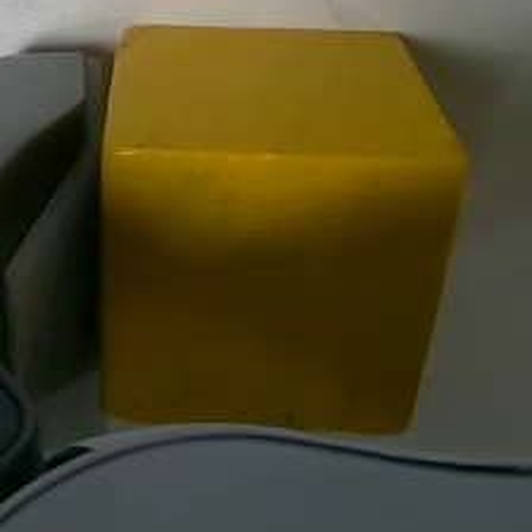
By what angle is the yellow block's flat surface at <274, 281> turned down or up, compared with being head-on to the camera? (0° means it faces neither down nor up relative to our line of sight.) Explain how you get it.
Normal (right, down, forward): x=0.09, y=0.49, z=-0.86
Result: 31 deg down

